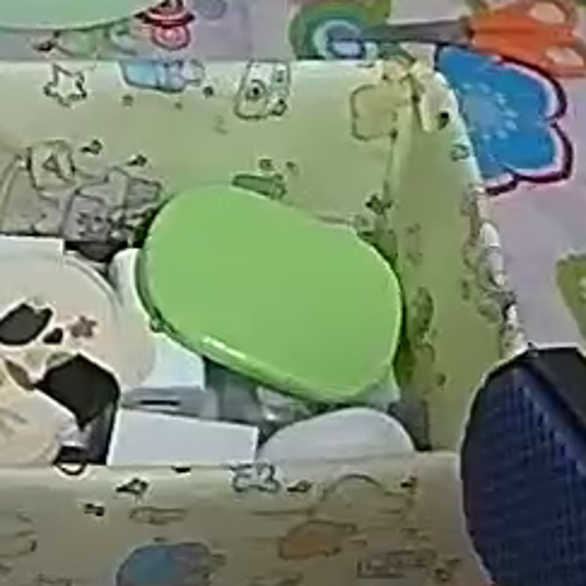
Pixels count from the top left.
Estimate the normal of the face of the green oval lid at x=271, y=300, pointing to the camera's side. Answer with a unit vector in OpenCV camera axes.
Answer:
x=0.37, y=-0.54, z=-0.76
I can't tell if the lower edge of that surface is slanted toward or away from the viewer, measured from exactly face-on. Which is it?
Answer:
toward the viewer
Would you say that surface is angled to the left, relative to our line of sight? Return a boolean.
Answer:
false
